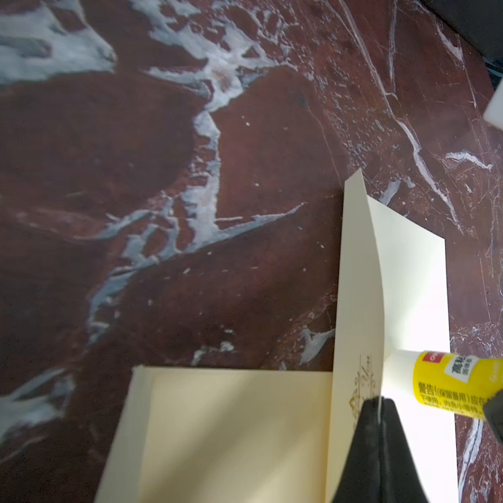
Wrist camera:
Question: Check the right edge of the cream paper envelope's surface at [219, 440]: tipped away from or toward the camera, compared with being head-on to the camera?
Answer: away

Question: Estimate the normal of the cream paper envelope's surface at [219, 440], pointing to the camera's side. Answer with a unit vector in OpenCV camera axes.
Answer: [0.36, -0.24, -0.90]

